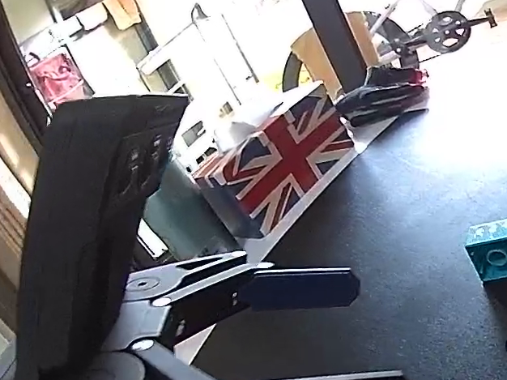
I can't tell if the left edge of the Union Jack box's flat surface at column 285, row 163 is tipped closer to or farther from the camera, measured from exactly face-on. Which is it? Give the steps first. Normal (right, down, forward): [0.44, 0.00, -0.90]
Result: Closer.
